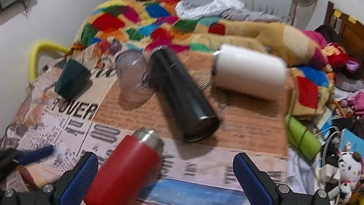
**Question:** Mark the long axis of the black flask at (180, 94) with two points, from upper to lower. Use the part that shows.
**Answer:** (153, 50) and (206, 138)

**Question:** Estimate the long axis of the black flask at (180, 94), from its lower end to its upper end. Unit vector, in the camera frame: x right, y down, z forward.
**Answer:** x=-0.40, y=-0.68, z=0.62

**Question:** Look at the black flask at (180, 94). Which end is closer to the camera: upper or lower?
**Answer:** lower

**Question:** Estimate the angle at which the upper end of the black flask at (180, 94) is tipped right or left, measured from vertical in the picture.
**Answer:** 31 degrees left

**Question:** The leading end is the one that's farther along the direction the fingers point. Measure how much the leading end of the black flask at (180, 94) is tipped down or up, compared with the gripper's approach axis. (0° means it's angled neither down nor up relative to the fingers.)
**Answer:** 33 degrees up

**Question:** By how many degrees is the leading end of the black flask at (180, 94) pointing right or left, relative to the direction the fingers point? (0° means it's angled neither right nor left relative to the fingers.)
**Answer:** 23 degrees left

